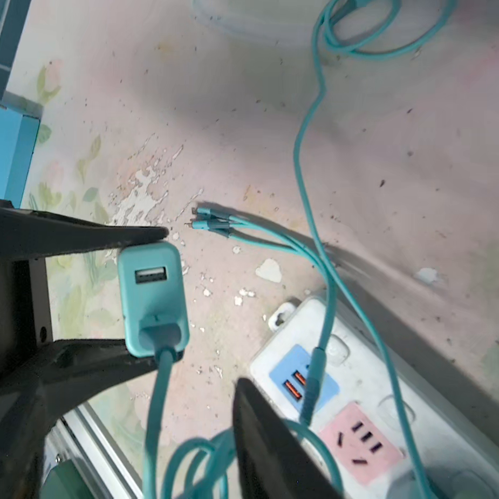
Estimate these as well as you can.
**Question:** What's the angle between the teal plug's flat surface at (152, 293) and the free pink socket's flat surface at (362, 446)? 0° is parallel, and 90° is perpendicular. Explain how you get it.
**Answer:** Normal (right, down, forward): (0.38, 0.08, -0.92)
Other normal: (-0.40, 0.08, -0.91)
Result: 46°.

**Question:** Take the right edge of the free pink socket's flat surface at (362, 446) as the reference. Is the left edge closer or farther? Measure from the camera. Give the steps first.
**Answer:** Normal (right, down, forward): (-0.40, 0.08, -0.91)
Result: Farther.

